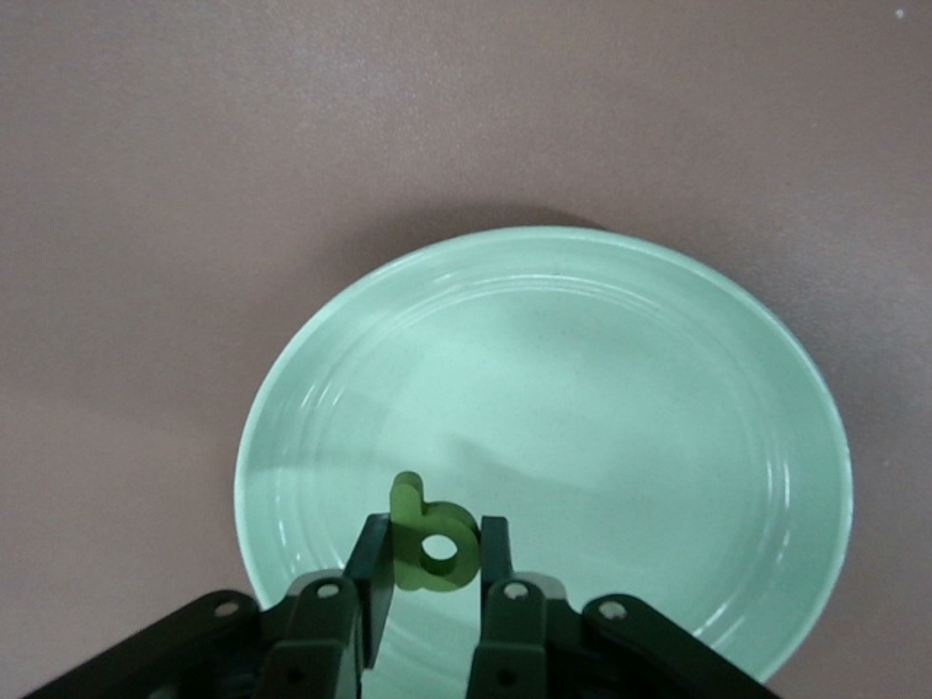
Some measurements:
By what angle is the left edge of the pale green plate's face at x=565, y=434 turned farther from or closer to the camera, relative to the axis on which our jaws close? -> 2 deg farther
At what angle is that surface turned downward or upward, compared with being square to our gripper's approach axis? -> 13 deg down
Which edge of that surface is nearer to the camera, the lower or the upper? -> upper
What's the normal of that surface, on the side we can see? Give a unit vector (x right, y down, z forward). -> x=-0.05, y=0.30, z=-0.95
